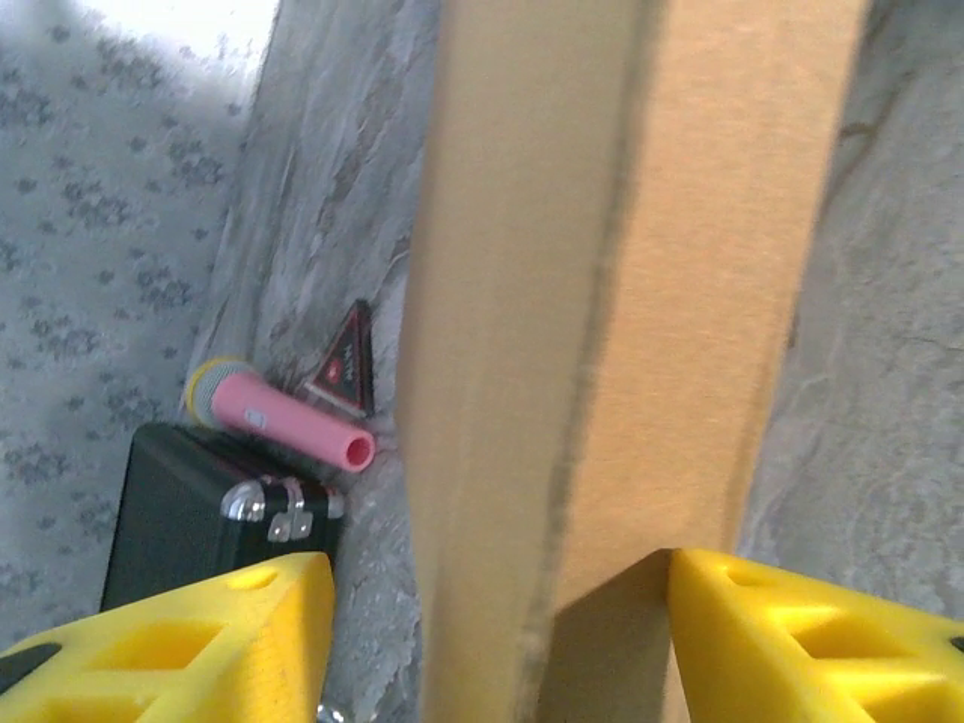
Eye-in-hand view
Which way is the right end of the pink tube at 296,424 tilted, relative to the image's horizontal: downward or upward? Down.
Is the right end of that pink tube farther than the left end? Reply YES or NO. NO
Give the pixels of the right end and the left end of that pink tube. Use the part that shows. 372,459 and 216,388
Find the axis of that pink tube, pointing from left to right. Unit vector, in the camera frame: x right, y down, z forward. [0.76, 0.20, -0.61]
